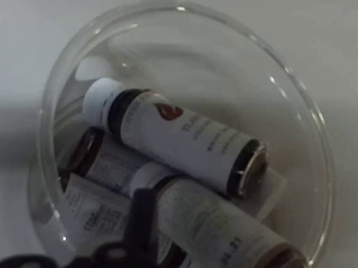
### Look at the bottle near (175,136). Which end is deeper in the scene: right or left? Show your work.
Ends: left (86,92); right (261,179)
Axis, right to left (right, down, forward): (-0.86, -0.42, 0.30)
Result: the left end

